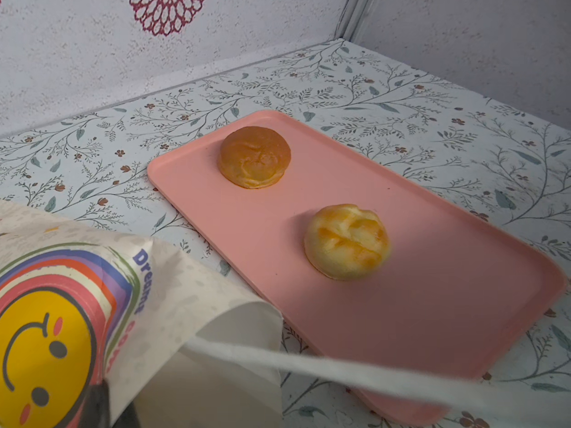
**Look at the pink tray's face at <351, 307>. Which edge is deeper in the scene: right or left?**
the right edge

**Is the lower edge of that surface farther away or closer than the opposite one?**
closer

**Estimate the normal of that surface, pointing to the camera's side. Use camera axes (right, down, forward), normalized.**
[0.29, -0.68, -0.67]

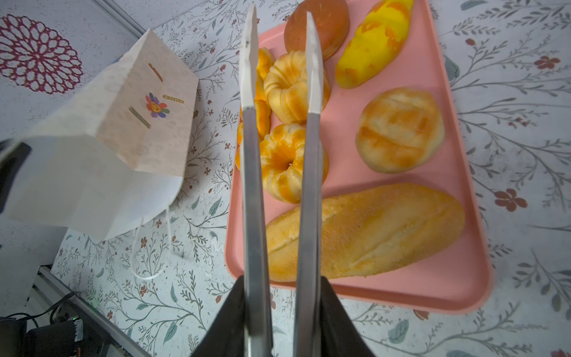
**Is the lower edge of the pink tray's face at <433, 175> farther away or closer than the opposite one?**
closer

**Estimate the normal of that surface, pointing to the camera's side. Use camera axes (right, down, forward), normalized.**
[-0.45, -0.27, -0.85]

